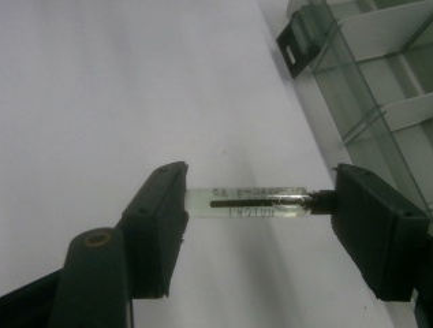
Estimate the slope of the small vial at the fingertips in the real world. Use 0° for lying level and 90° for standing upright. 7 degrees
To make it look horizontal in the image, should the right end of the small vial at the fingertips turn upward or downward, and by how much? 0 degrees
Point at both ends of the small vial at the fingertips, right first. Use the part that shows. (310,202) and (186,203)
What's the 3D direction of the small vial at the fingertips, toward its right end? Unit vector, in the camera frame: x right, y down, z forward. x=0.99, y=-0.01, z=-0.11
